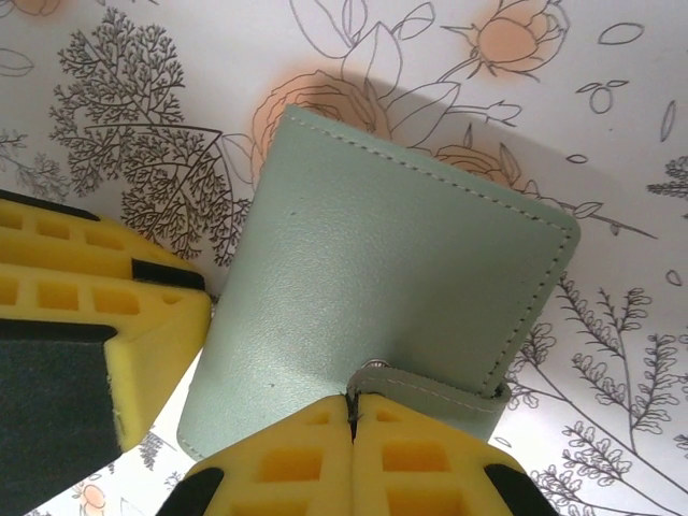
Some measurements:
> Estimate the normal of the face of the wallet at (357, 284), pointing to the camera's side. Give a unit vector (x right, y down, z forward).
x=-0.27, y=0.16, z=-0.95
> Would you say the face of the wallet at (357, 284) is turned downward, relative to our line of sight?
Yes.
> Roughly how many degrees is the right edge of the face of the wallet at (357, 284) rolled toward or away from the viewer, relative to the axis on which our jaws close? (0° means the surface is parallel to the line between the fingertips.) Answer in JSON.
{"direction": "toward", "degrees": 15}
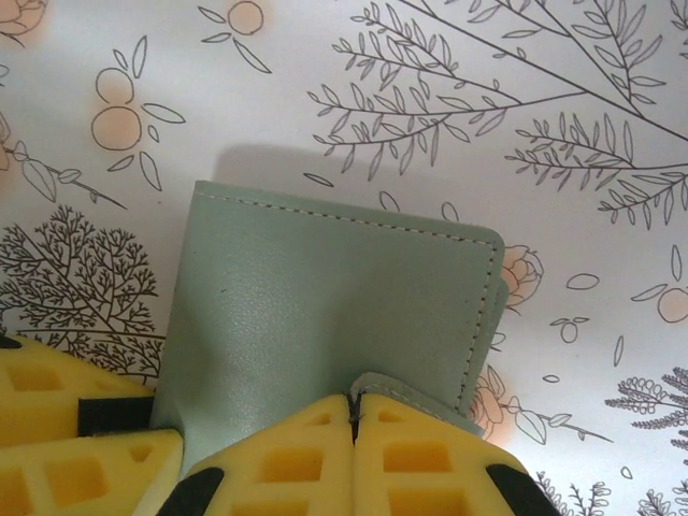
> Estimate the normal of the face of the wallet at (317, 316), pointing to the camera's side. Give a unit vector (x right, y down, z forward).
x=-0.10, y=0.12, z=-0.99
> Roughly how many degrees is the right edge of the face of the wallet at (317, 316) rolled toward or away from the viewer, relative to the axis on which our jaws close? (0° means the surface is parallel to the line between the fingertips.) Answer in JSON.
{"direction": "toward", "degrees": 5}
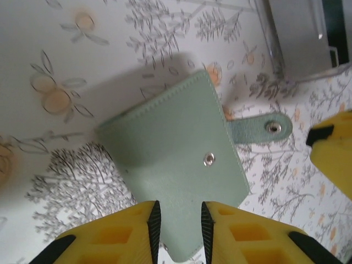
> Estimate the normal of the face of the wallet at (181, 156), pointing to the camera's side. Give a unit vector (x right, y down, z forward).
x=0.56, y=0.12, z=-0.82
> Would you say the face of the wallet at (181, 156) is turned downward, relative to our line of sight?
Yes.
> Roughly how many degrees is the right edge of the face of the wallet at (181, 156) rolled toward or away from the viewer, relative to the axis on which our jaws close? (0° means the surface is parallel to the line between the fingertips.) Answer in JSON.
{"direction": "away", "degrees": 35}
